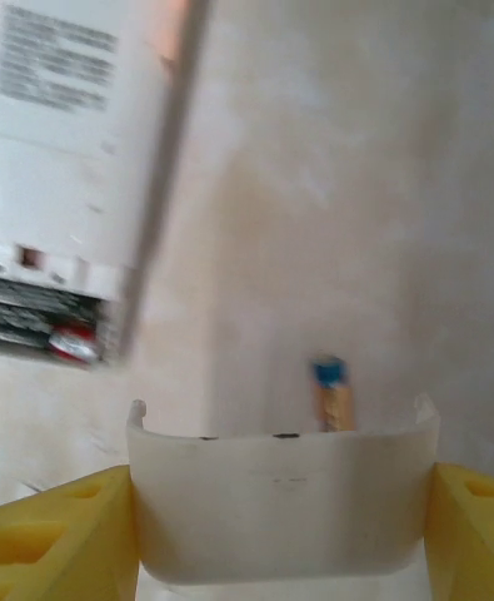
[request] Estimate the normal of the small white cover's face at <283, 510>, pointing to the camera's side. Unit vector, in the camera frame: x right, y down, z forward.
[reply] [0.01, 0.27, -0.96]
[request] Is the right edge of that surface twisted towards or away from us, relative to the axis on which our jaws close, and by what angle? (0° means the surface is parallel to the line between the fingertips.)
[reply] 4 deg away.
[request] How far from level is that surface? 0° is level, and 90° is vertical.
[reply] 8 deg.
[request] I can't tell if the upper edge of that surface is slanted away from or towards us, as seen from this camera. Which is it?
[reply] Towards.
